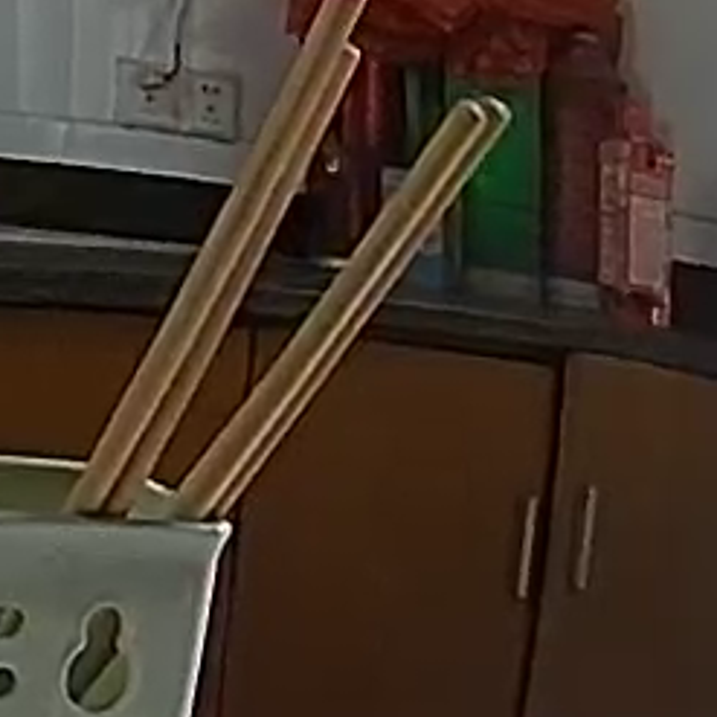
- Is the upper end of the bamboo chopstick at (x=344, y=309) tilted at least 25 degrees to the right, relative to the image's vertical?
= Yep
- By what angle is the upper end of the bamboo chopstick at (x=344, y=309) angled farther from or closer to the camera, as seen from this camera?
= Closer by 2 degrees
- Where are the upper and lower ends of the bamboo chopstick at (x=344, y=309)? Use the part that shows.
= (x=491, y=98) and (x=189, y=519)
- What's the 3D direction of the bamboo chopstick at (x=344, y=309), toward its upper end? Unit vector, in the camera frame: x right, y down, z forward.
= x=0.62, y=-0.78, z=-0.05
